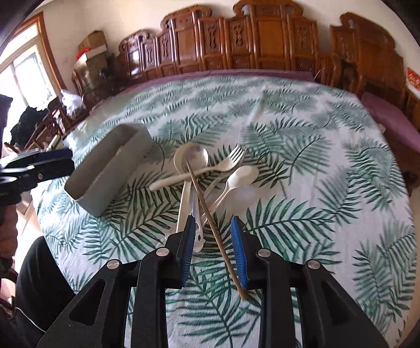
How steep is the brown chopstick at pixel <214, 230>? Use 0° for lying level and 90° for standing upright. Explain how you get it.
Ends: upper <186, 159>; lower <244, 300>
Axis, lower to upper (right, down, forward): x=-0.34, y=-0.74, z=0.59
Up: x=-0.19, y=-0.66, z=-0.73
Result: 7°
